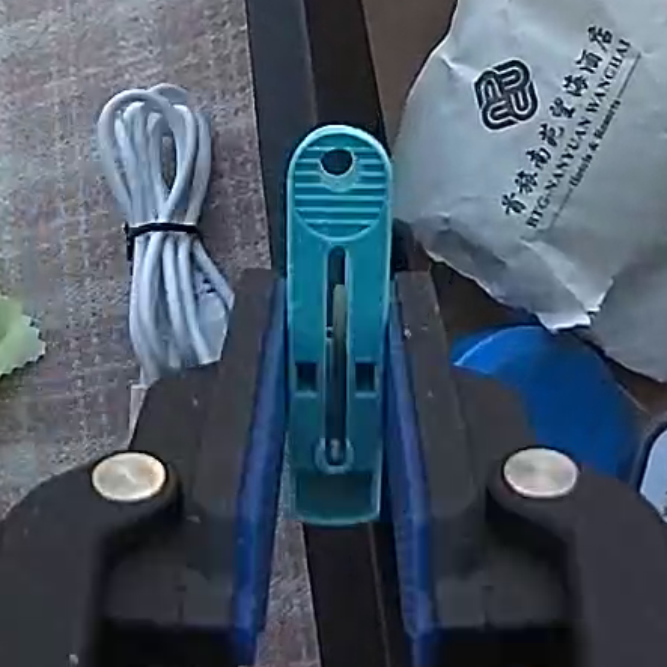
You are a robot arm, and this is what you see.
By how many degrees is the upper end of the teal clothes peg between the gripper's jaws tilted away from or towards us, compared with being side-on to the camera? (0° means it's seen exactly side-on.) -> Towards by 17 degrees.
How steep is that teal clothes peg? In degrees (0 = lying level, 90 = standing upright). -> 20 degrees.
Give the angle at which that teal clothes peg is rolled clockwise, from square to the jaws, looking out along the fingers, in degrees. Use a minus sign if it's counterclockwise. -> 0
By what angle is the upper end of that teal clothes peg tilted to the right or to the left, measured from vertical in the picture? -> 0 degrees.
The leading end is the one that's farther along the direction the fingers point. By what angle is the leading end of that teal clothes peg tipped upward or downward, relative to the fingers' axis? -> Up by 75 degrees.
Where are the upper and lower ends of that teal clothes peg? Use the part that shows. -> (339,125) and (335,527)
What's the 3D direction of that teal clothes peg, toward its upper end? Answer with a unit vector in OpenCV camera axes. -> x=0.01, y=-0.96, z=-0.29
